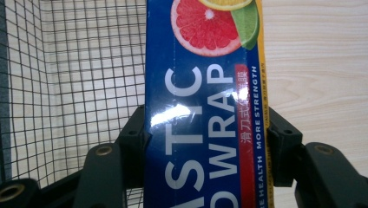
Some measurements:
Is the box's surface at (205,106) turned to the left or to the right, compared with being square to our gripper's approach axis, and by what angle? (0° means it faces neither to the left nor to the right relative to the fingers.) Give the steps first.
Normal (right, down, forward): (0.02, -0.15, -0.99)
Fingers: (0.00, -0.30, 0.95)
Result: 1° right
